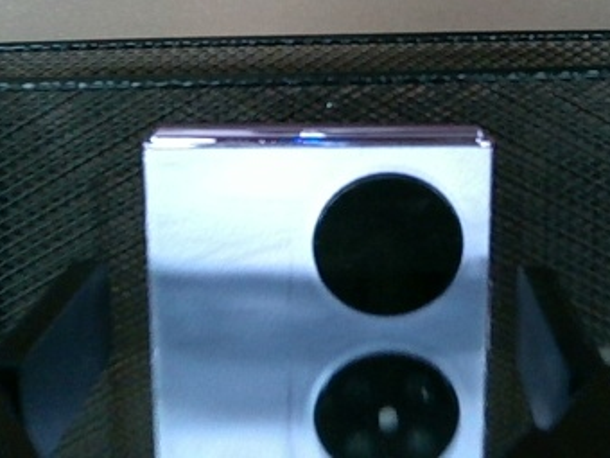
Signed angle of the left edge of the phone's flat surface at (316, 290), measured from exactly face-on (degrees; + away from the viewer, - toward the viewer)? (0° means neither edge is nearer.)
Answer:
3
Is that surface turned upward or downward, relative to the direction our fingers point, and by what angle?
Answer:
Up by 3 degrees.
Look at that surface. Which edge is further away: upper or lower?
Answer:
Lower.
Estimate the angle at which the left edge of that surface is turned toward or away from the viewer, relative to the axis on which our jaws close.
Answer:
Toward by 1 degree.
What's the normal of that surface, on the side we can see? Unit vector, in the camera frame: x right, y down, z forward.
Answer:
x=-0.06, y=0.34, z=-0.94
